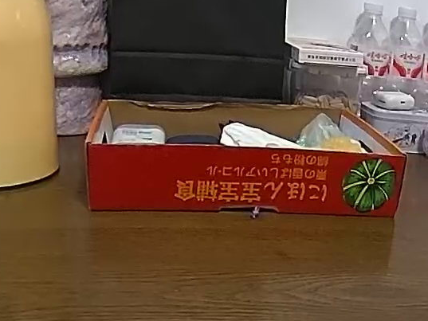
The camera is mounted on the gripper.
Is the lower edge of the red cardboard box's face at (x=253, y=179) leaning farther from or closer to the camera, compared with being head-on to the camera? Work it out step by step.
Normal (right, down, forward): [0.10, 0.31, -0.95]
Result: Farther.

